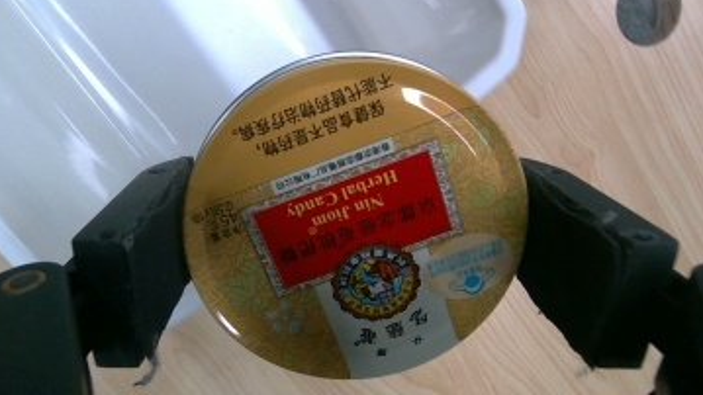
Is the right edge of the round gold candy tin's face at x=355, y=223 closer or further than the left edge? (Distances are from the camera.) further
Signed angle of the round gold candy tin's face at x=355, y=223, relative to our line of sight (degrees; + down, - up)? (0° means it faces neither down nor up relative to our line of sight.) 23
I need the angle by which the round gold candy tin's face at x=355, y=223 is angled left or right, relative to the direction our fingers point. right by 2 degrees
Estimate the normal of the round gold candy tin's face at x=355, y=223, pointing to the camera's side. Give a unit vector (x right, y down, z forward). (0.13, 0.33, -0.93)
